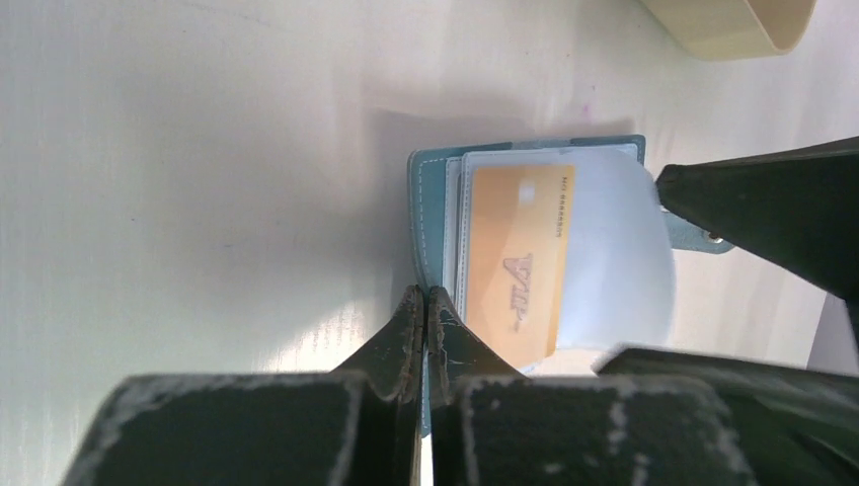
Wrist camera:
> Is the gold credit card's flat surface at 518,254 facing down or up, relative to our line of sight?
down
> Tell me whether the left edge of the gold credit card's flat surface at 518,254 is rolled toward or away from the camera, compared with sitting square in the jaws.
toward
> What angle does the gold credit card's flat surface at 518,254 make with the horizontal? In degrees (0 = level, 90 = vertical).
7 degrees
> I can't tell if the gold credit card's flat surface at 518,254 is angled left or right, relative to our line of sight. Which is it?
right
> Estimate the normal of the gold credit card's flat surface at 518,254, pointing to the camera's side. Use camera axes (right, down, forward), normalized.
[0.48, 0.24, -0.84]
